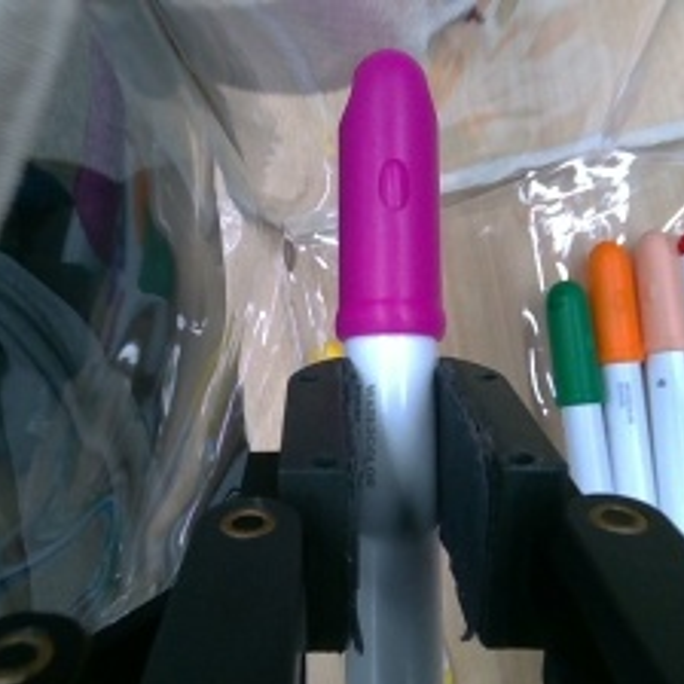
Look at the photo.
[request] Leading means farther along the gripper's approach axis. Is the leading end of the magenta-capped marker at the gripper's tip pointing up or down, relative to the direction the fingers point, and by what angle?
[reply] up by 67 deg
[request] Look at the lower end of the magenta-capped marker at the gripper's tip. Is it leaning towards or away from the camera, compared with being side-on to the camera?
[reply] towards the camera
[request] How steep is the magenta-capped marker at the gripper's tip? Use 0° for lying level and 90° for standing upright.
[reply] 2 deg
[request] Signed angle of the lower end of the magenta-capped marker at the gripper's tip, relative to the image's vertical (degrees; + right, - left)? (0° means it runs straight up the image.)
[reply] -2
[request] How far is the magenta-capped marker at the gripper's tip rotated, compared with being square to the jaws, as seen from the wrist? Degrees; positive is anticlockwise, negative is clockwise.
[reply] -2
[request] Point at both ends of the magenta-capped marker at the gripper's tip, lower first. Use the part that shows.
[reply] 388,337 and 397,50
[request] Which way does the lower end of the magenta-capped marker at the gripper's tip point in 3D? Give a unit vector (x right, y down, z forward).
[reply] [-0.04, 0.99, -0.13]
